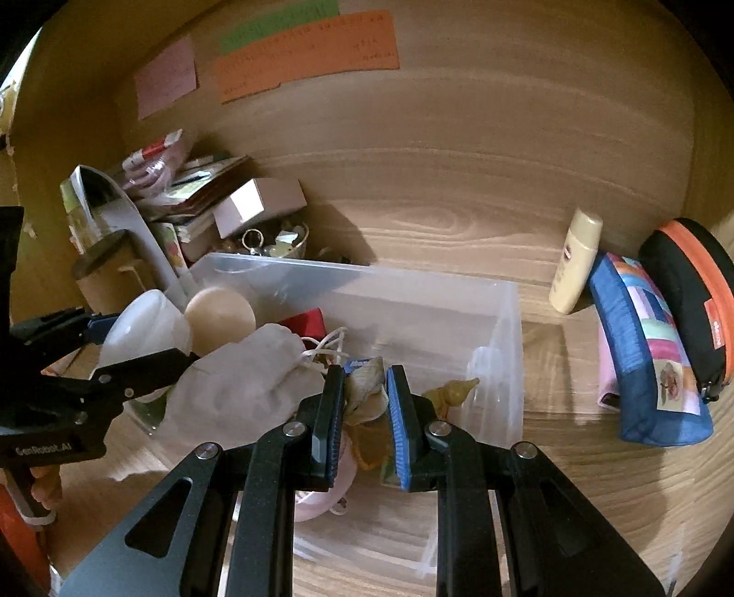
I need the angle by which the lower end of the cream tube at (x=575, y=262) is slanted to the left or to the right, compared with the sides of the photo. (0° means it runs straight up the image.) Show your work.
Ends: lower (x=558, y=313); upper (x=588, y=211)
Result: left by 16°
